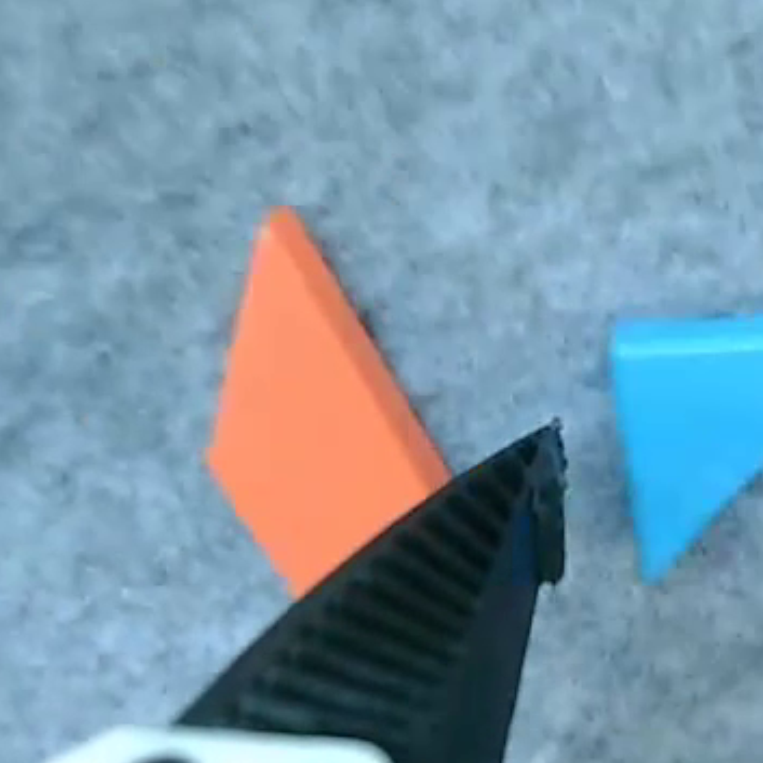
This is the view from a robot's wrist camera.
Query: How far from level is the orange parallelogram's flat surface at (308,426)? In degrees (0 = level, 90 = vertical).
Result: 2 deg
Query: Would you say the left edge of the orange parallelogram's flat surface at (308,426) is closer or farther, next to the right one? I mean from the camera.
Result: farther
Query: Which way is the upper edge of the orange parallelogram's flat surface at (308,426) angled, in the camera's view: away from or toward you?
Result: toward me
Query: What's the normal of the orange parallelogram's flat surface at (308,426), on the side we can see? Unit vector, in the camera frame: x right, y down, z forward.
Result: [-0.32, 0.42, -0.85]
